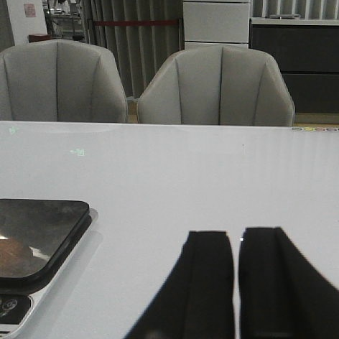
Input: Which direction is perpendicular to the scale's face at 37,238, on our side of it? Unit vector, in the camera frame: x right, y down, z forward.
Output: x=-0.04, y=-0.91, z=-0.42
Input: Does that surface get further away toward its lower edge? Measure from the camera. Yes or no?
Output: No
